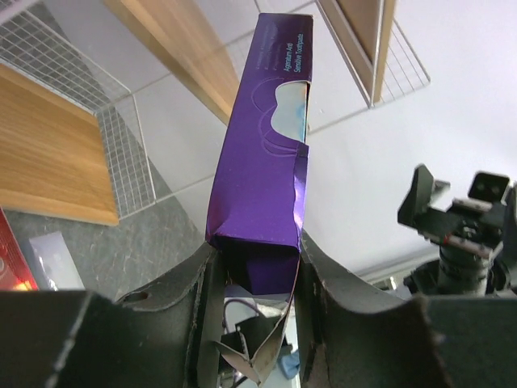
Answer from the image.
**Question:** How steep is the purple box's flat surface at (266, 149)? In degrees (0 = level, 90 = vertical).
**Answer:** 69 degrees

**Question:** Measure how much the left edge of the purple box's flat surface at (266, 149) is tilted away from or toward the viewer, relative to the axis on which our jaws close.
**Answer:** 2 degrees toward the viewer

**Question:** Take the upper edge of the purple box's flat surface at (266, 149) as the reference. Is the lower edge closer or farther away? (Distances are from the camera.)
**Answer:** closer

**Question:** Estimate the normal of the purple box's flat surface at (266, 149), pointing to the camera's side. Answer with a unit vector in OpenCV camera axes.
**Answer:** x=0.01, y=-0.58, z=-0.81

